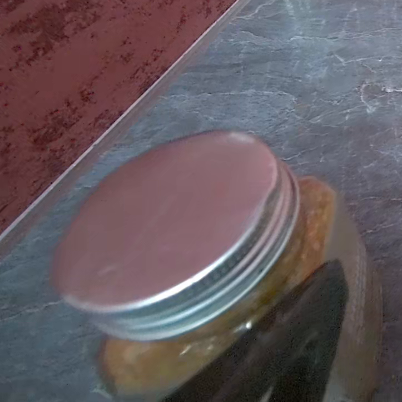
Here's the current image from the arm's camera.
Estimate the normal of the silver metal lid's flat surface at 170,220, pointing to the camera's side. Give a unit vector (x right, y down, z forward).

x=-0.40, y=-0.51, z=-0.76

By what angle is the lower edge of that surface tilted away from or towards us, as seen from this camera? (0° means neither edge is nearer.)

33° towards us

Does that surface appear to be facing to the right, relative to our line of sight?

No

